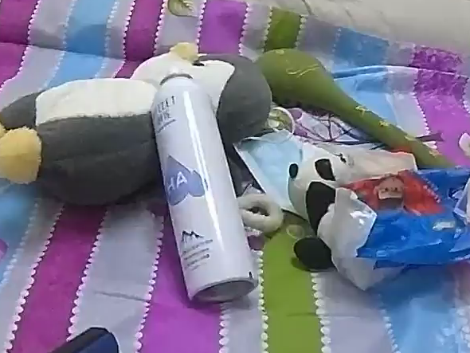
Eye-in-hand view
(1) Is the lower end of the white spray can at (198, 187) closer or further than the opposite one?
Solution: Closer
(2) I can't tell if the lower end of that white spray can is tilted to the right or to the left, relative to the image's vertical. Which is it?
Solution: To the right
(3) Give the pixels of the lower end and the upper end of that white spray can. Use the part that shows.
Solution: (225, 301) and (175, 72)
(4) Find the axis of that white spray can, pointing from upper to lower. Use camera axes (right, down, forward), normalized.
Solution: [0.22, 0.85, -0.47]
